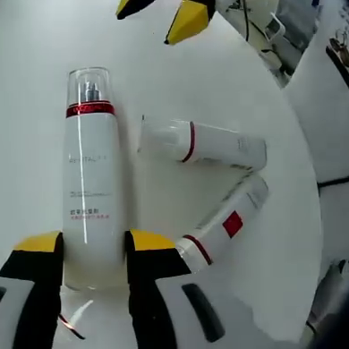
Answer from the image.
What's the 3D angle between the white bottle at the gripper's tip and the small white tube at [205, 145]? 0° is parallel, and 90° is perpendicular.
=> 75 degrees.
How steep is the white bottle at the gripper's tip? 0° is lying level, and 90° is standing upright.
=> 1 degree.
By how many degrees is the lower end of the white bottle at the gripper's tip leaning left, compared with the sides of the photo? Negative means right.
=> -3
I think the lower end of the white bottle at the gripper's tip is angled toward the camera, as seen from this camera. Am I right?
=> Yes.
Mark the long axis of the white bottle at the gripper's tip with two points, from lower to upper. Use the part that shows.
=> [97, 288] and [86, 68]
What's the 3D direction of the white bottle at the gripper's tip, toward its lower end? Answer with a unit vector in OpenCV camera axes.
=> [0.17, 0.97, -0.17]
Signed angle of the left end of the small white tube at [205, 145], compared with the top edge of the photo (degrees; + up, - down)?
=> 9
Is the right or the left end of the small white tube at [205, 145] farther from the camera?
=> Right.
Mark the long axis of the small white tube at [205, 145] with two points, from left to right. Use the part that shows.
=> [141, 135] and [267, 156]
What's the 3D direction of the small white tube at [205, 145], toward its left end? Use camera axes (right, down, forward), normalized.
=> [-0.97, -0.14, -0.21]
